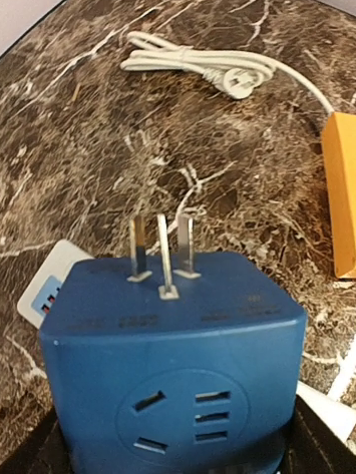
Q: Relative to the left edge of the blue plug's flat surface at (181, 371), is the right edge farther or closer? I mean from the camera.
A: Farther
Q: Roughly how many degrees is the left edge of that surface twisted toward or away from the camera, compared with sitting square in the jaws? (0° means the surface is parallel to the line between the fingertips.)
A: 7 degrees toward
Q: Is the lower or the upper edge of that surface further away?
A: Lower
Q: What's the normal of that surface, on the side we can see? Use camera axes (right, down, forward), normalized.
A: (0.12, 0.22, -0.97)
